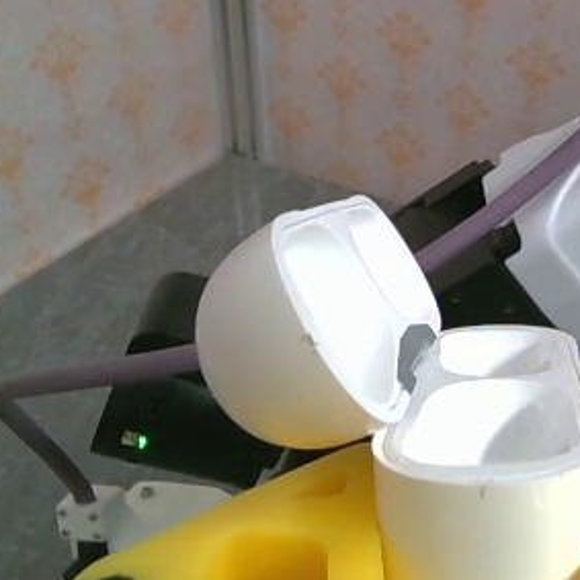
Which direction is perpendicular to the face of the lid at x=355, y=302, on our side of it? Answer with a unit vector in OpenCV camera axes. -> x=0.81, y=-0.44, z=-0.38
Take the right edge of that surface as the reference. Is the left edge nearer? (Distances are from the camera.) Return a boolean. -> True
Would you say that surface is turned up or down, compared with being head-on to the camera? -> Up.
